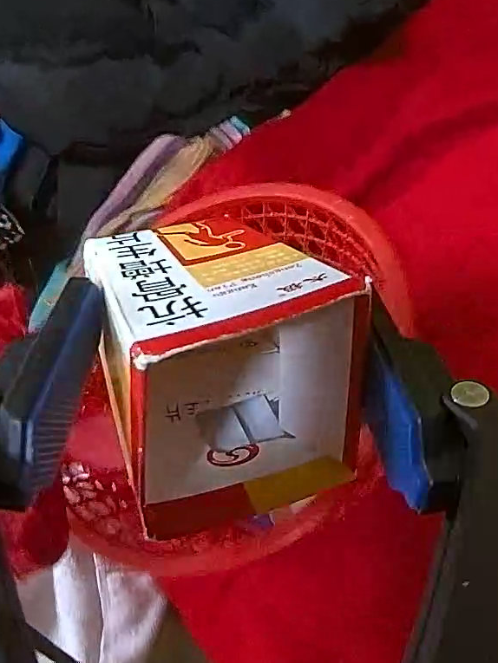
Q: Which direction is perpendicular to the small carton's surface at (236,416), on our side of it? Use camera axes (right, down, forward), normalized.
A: (0.26, 0.51, -0.82)
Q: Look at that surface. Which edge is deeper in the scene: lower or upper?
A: the lower edge
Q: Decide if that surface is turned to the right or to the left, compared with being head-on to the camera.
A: to the right
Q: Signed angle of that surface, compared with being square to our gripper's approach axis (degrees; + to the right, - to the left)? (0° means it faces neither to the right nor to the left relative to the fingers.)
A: 12
